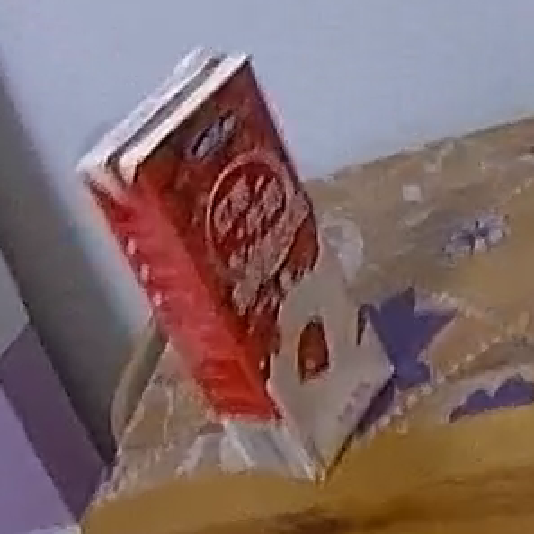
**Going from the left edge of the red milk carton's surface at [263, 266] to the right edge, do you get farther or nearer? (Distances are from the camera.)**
Farther.

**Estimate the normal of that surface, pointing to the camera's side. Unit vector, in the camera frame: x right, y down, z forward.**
[0.69, 0.02, -0.73]

